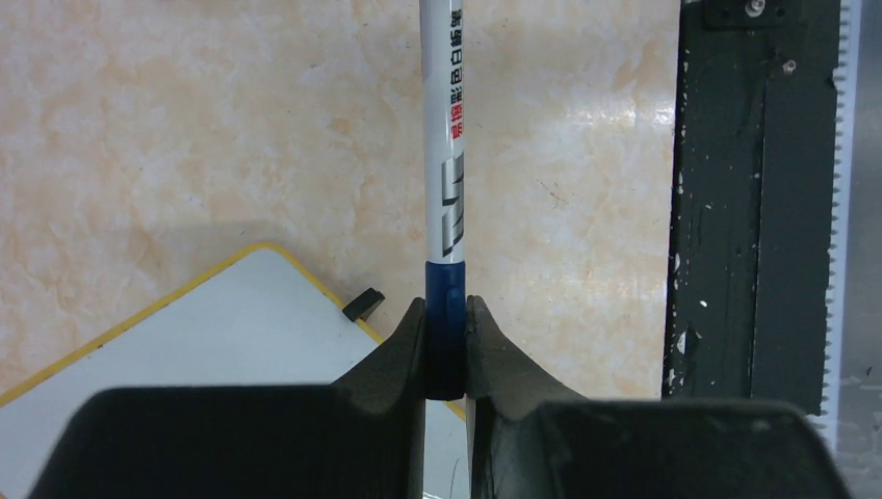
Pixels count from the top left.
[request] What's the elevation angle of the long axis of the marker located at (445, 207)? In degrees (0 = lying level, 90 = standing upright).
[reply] 10°
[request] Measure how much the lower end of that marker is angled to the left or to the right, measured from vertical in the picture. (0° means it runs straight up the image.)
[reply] Right by 1°
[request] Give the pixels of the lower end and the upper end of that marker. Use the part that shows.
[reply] (447, 399) and (442, 0)
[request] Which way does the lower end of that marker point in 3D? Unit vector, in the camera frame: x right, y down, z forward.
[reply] (0.01, 0.98, 0.19)
